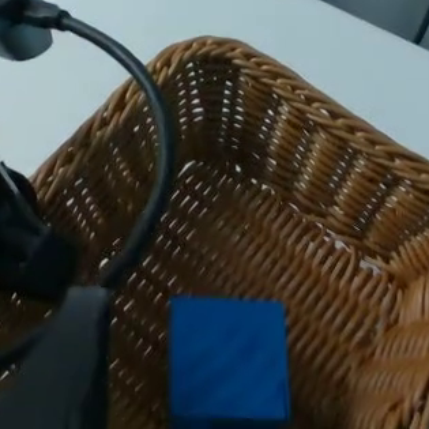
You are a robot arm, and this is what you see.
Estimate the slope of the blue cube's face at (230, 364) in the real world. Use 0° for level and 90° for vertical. 2°
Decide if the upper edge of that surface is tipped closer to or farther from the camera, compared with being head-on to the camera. farther
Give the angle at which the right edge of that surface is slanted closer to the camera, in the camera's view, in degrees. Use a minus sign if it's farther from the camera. -3
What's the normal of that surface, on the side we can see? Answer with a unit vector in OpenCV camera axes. [0.02, -0.41, -0.91]
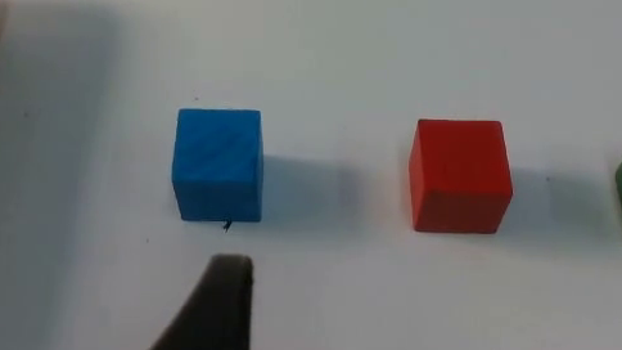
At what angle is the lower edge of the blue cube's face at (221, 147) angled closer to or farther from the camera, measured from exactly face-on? 34° closer
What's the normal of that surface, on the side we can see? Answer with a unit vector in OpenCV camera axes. [0.02, -0.52, -0.85]
